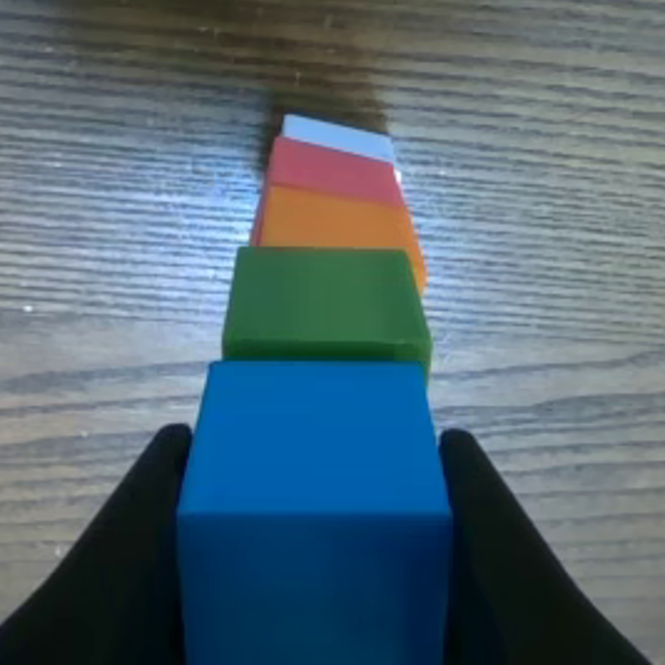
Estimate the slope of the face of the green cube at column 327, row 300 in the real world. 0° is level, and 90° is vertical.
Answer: 84°
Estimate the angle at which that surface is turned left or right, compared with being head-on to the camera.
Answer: right by 5°
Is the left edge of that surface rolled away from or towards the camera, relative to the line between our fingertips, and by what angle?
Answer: towards by 1°
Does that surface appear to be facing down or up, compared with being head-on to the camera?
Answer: up
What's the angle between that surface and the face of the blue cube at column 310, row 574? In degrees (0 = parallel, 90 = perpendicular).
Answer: 78°
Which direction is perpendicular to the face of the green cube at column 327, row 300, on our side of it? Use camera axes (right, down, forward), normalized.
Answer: (0.05, -0.81, -0.58)
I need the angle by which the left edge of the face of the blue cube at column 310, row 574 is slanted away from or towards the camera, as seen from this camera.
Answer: towards by 1°
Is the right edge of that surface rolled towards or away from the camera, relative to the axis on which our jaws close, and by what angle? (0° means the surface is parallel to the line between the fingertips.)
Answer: away by 2°
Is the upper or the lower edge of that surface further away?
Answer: lower
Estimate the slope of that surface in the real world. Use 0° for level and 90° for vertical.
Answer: 6°
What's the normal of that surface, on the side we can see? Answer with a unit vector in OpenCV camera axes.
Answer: (0.04, 0.40, -0.91)
